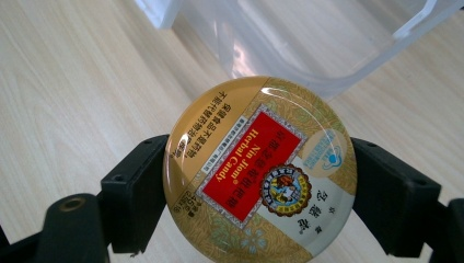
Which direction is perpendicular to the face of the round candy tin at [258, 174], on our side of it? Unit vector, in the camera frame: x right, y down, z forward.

x=0.00, y=-0.13, z=-0.99

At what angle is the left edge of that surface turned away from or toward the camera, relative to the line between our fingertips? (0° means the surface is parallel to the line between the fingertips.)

Away from the camera by 1 deg.

